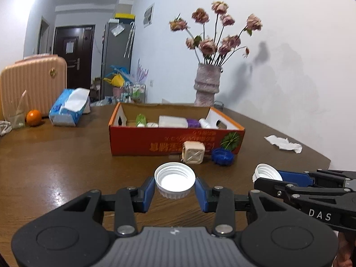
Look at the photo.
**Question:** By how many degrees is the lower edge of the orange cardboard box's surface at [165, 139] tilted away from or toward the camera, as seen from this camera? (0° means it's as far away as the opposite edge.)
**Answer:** away from the camera by 28°

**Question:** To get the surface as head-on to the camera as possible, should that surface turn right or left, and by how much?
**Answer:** turn it left by 11°

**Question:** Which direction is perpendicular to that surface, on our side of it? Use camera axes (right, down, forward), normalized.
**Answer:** [0.23, 0.43, -0.88]

